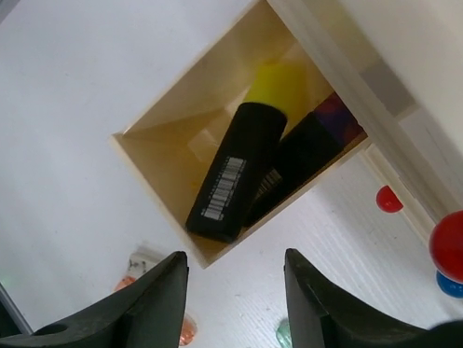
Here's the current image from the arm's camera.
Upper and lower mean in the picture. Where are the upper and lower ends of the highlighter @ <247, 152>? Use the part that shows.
<291, 59> and <207, 240>
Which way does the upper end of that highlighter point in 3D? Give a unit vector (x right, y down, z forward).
(0.38, -0.80, 0.45)
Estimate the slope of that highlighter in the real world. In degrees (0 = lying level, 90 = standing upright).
34 degrees
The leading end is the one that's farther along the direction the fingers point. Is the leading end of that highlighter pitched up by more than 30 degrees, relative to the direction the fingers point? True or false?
False
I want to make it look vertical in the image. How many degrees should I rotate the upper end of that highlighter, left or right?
Turn it left by 25 degrees
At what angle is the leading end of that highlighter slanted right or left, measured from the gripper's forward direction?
Right by 23 degrees
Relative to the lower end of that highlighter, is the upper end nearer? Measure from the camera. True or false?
False
